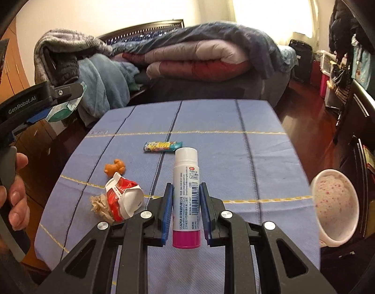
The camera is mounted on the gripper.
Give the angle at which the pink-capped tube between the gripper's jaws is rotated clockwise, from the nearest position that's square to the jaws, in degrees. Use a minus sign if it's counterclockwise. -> 0
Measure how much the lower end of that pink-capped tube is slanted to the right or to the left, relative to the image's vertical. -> 0°
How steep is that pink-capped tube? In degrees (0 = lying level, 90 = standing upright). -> 22°
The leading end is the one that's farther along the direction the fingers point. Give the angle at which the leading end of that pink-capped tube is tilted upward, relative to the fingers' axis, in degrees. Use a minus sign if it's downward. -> 54
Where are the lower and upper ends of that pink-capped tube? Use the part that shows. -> 185,248 and 186,147
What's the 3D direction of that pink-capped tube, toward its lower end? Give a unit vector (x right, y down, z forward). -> (0.00, 0.92, -0.39)
